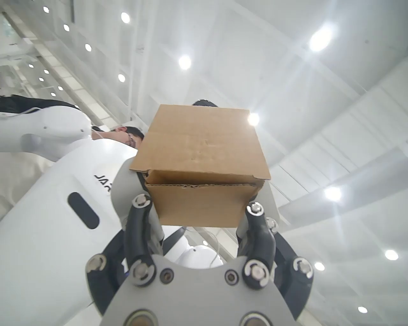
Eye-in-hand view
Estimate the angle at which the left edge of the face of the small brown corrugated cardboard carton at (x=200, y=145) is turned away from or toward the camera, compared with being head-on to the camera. 4 deg toward the camera
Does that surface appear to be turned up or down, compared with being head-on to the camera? Up
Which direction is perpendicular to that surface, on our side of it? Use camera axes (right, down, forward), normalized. [0.06, -0.66, -0.75]
